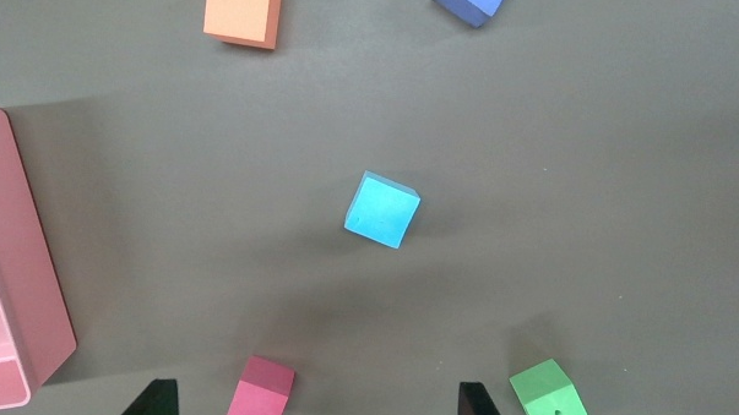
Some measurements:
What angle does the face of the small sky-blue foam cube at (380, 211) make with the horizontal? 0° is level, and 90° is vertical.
2°

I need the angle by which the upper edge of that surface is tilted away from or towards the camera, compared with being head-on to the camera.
towards by 12°

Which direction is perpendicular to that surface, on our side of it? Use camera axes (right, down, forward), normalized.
x=-0.01, y=0.19, z=-0.98

